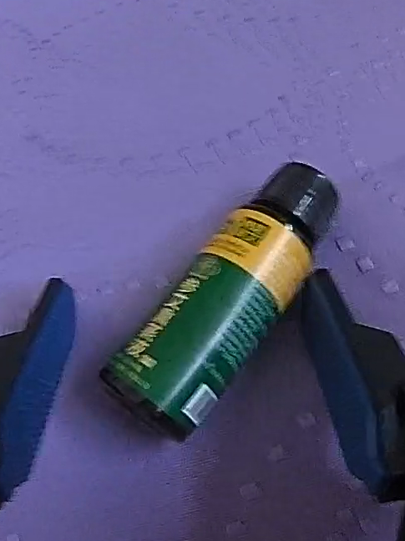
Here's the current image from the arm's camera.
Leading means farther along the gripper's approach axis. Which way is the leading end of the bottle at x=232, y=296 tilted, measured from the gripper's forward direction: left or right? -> right
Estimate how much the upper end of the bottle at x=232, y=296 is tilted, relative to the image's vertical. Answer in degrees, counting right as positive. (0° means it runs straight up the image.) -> 37
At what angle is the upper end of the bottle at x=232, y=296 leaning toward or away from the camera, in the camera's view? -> 23 degrees away
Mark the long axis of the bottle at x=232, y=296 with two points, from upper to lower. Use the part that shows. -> x=320, y=172 and x=139, y=416
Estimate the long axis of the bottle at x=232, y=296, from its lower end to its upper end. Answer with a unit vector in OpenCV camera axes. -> (0.58, -0.73, 0.37)
